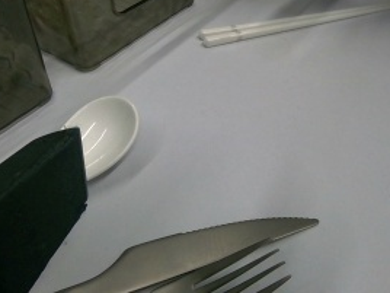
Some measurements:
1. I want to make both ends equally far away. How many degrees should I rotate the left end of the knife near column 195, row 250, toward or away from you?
Turn it away from me by 11°.
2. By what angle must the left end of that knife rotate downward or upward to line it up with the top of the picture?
Turn it up by 16°.
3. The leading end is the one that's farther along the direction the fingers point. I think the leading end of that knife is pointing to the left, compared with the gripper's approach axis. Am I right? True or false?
False.
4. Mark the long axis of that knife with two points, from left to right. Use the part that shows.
column 60, row 289 and column 316, row 215
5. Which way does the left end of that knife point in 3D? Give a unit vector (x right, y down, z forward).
[-0.96, 0.18, -0.23]
